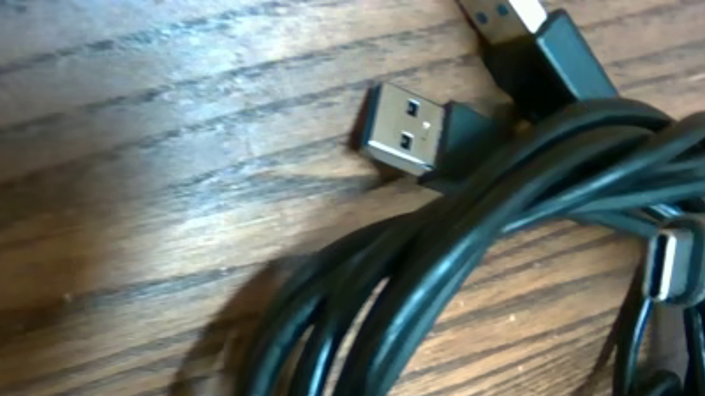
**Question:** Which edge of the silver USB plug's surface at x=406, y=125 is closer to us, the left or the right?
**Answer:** the left edge

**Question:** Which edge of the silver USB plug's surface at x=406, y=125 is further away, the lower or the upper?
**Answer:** the upper edge

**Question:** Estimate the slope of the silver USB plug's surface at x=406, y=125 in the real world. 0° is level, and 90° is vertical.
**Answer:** 12°

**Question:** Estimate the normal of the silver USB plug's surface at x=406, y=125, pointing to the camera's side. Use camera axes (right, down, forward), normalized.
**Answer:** x=0.49, y=-0.09, z=-0.87

